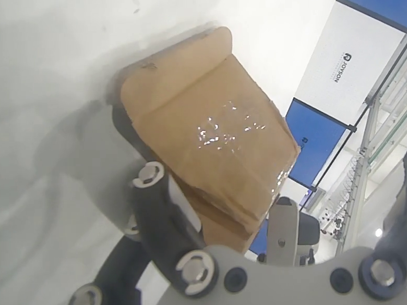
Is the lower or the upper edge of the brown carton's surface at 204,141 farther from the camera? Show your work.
Normal (right, down, forward): x=0.51, y=-0.10, z=-0.85
Result: upper
